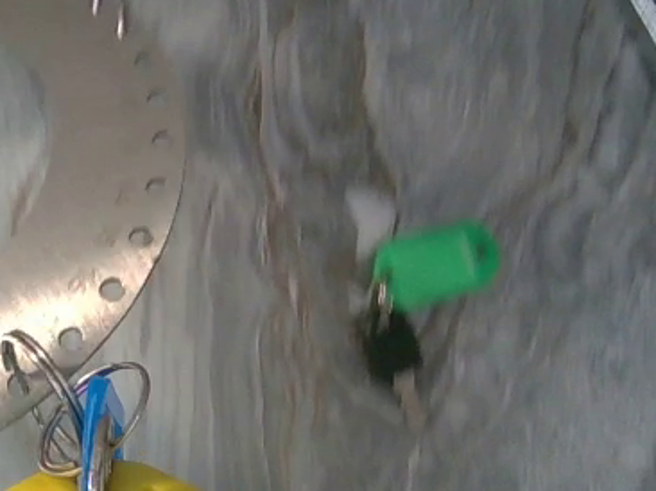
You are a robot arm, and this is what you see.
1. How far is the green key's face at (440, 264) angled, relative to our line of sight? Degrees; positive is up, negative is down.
11
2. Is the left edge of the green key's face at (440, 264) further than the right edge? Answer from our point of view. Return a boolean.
false
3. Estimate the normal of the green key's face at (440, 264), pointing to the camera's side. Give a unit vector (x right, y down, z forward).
(0.54, -0.17, -0.82)
